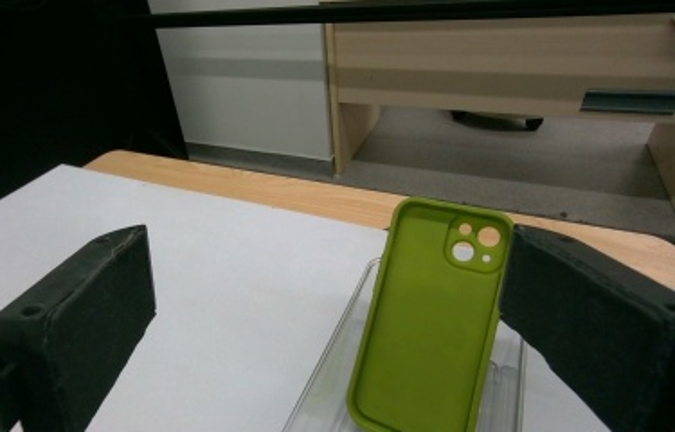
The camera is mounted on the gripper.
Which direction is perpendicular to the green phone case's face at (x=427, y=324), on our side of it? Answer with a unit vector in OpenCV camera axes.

(-0.25, -0.23, -0.94)

